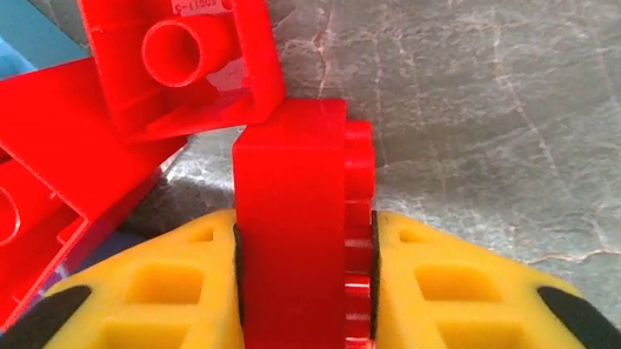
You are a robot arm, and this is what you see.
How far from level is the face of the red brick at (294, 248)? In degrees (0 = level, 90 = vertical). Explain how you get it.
Normal (right, down, forward): x=-0.09, y=0.36, z=-0.93
Up: x=-0.17, y=0.40, z=-0.90
Result: 5°
